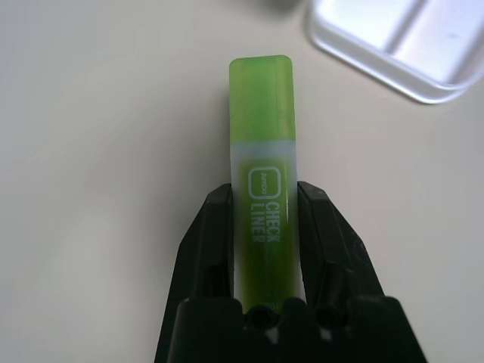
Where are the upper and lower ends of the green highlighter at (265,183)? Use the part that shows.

(262,56) and (266,311)

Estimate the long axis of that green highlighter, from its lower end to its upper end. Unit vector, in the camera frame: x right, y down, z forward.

x=-0.01, y=-0.99, z=0.11

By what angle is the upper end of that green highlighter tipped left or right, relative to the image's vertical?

left by 1 deg

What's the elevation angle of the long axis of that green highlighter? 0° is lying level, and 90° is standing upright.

1 deg

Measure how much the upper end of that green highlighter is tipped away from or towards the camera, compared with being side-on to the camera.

away by 7 deg

